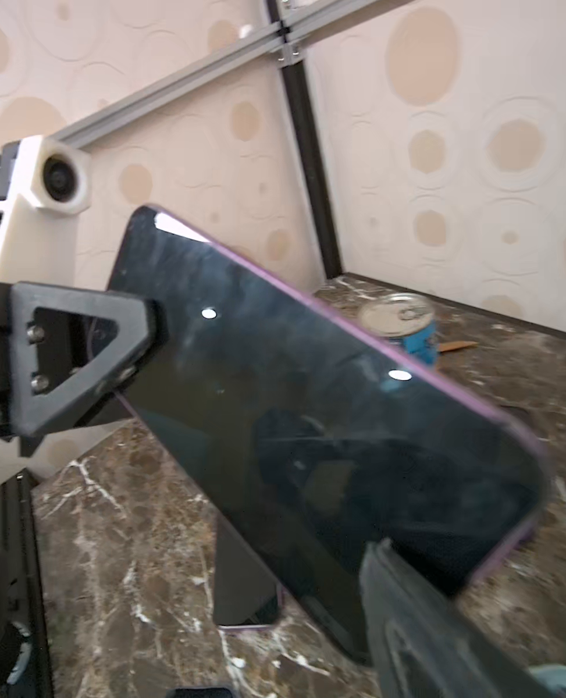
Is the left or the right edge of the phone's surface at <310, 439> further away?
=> left
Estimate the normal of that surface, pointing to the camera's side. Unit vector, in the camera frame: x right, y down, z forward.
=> [-0.52, 0.04, -0.85]
